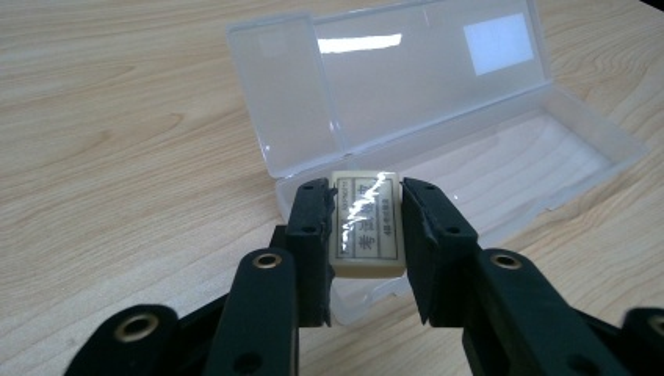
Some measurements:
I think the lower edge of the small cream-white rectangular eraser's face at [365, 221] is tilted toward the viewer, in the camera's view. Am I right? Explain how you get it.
Normal (right, down, forward): x=-0.03, y=-0.56, z=-0.83
Result: yes
